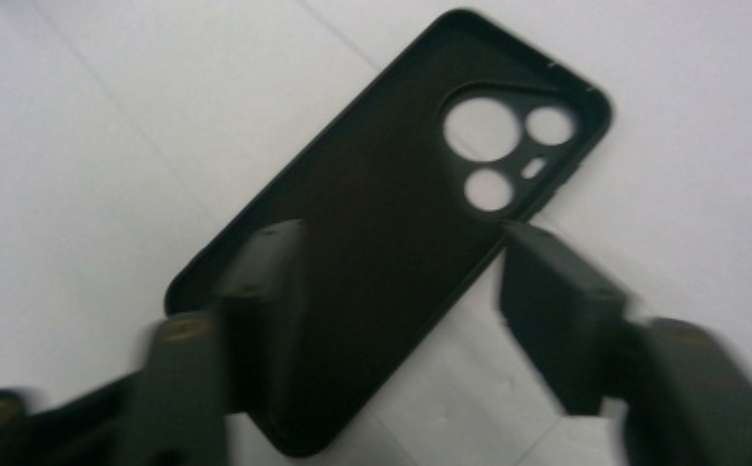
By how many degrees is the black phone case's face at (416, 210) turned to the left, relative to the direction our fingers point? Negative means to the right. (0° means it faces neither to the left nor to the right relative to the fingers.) 6
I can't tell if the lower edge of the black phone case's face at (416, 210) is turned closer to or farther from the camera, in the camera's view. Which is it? Closer
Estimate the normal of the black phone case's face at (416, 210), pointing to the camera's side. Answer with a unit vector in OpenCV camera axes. x=-0.06, y=-0.26, z=-0.96
